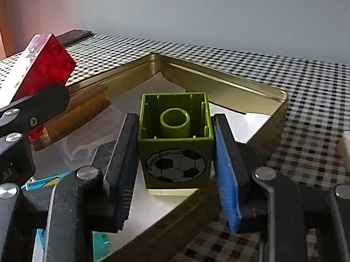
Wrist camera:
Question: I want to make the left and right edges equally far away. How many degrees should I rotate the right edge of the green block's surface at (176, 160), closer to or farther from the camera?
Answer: Turn it closer to the camera by 3 degrees

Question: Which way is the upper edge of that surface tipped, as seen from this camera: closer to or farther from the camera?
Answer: Closer to the camera

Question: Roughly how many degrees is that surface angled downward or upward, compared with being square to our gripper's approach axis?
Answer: Downward by 11 degrees

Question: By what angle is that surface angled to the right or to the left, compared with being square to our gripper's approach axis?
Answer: To the right by 1 degree

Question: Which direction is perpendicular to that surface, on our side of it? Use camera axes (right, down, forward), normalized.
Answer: (0.03, 0.68, -0.73)

